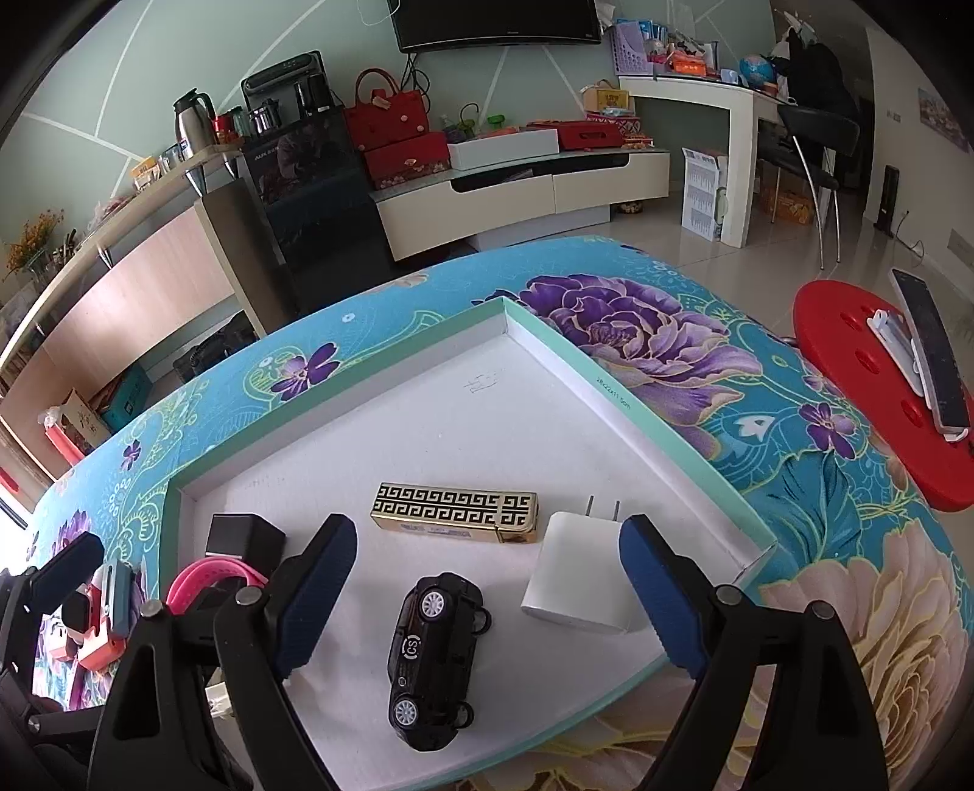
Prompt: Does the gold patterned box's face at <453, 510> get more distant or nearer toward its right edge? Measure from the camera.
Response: nearer

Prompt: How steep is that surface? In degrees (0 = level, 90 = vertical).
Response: 1 degree

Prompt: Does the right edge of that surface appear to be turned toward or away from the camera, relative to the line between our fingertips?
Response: toward

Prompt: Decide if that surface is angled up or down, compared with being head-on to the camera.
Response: up

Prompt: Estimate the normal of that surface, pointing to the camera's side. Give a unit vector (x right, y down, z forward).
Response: [-0.19, -0.68, -0.71]

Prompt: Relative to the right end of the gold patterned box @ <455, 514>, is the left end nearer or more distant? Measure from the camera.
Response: more distant

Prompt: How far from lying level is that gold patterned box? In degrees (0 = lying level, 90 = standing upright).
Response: 0 degrees

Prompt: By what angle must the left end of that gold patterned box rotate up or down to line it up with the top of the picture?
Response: turn it down by 5 degrees

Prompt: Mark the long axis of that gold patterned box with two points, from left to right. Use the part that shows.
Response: <372, 504> and <538, 520>

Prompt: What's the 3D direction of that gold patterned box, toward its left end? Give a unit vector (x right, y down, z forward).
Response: [-0.97, 0.00, 0.25]

